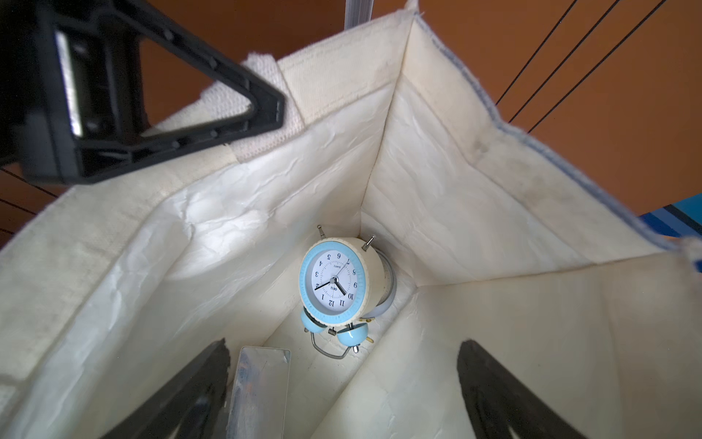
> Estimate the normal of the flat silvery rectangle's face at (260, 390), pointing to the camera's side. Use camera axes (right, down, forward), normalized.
(0.54, -0.51, -0.67)
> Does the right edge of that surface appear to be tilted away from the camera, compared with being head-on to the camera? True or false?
true
